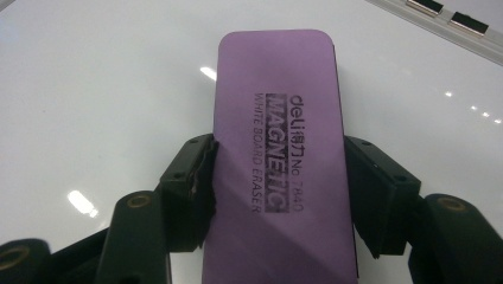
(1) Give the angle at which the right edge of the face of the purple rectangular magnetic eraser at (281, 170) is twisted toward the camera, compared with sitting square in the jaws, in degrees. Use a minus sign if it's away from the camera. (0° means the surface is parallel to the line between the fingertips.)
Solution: 4
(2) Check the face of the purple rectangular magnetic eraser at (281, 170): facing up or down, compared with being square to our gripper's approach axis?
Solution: up
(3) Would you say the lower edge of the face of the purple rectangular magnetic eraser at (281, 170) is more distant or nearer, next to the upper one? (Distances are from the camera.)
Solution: nearer
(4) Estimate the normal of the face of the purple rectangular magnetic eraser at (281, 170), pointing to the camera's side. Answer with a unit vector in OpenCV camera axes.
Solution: (-0.07, -0.26, -0.96)
